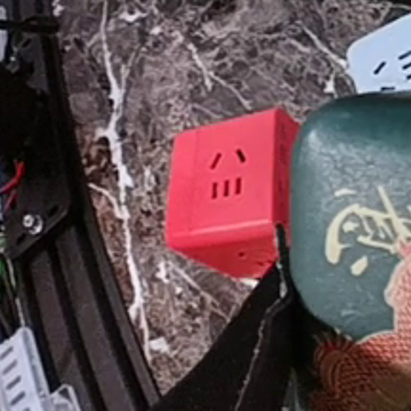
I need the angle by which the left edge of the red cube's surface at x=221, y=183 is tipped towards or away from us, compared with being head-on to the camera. 39 degrees away from us.
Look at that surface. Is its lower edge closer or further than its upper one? Closer.
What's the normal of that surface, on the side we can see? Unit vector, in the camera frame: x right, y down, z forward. (-0.60, -0.35, -0.72)
